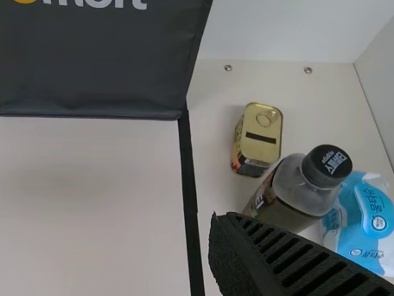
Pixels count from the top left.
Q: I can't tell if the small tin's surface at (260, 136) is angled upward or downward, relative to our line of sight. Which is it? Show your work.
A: Normal (right, down, forward): x=0.22, y=-0.51, z=-0.83
Result: up
